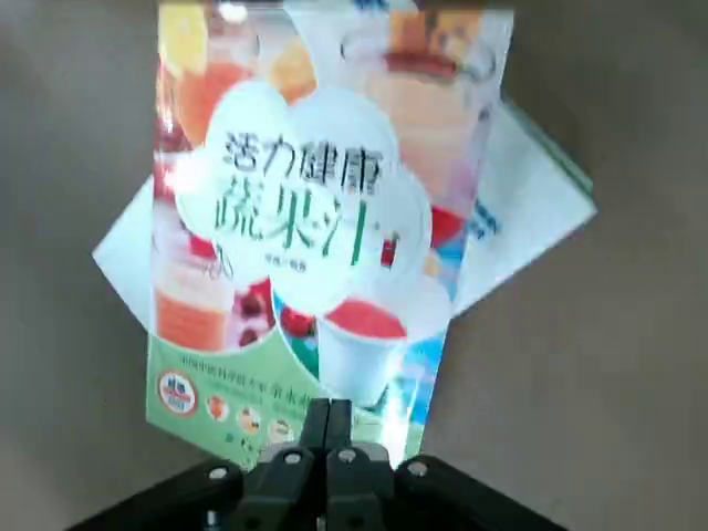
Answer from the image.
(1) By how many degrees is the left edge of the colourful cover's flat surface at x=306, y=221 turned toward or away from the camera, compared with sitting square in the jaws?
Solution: 19 deg away
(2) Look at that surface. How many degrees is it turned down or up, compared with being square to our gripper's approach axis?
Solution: 5 deg down
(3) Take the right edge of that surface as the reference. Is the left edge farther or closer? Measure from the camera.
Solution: Farther
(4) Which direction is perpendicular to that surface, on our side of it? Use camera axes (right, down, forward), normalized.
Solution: x=-0.33, y=0.19, z=-0.92
